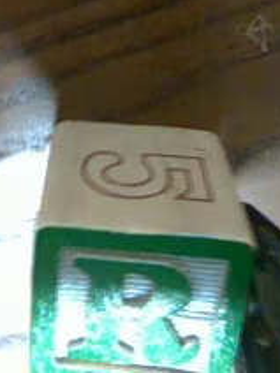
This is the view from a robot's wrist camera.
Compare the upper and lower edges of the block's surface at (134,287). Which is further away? Lower
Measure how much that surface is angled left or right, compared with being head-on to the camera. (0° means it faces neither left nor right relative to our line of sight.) 1 degree right
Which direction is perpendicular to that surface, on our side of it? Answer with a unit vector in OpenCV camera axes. (0.03, 0.45, -0.89)
